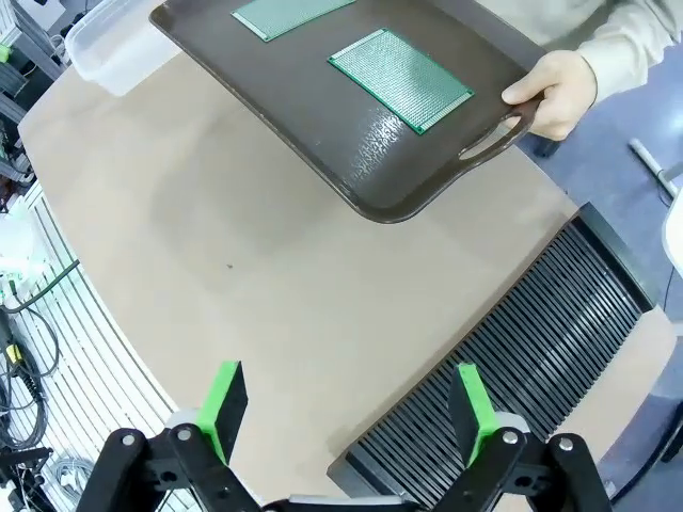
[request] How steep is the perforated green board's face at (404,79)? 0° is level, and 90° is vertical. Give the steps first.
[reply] Normal (right, down, forward): x=-0.01, y=-0.29, z=-0.96
Up: x=-0.06, y=-0.20, z=-0.98
Result: 6 degrees
